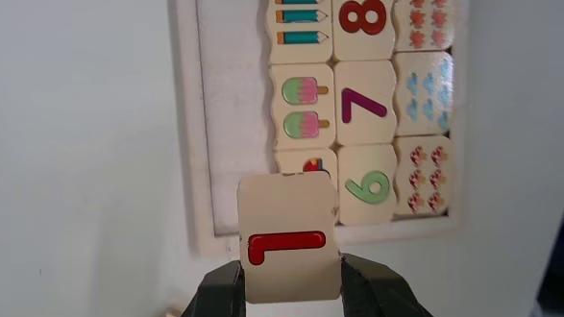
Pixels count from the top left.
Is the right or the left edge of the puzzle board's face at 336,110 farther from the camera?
right
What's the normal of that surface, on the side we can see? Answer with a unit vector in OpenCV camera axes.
x=0.20, y=0.00, z=-0.98
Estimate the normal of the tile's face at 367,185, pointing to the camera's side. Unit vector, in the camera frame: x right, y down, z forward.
x=0.23, y=0.00, z=-0.97
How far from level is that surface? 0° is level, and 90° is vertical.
2 deg
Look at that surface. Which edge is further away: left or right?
right
